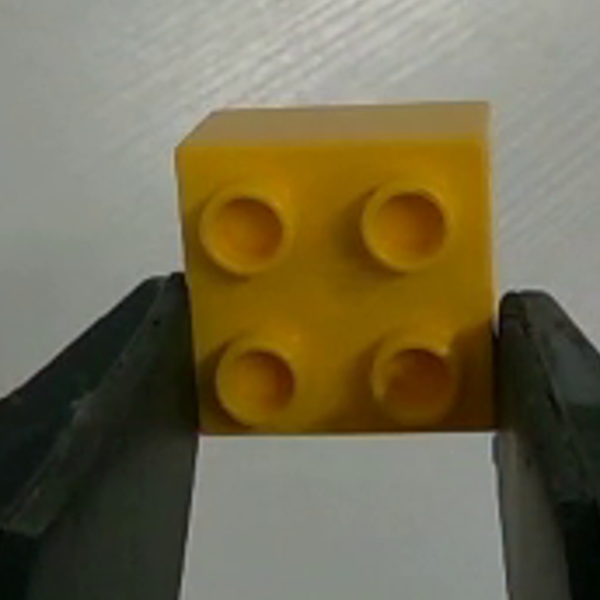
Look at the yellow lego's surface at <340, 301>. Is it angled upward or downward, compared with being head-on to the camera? down
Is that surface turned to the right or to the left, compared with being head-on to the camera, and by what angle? left by 6°
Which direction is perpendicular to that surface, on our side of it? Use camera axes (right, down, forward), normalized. [-0.13, 0.29, -0.95]
